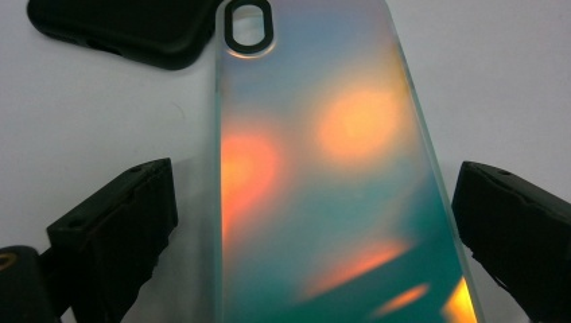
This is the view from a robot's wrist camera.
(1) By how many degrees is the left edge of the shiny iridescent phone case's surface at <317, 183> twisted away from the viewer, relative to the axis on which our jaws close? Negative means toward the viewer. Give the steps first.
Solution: Normal (right, down, forward): [0.01, -0.36, -0.93]
Line between the fingertips: [1.00, 0.00, 0.00]
Result: -1
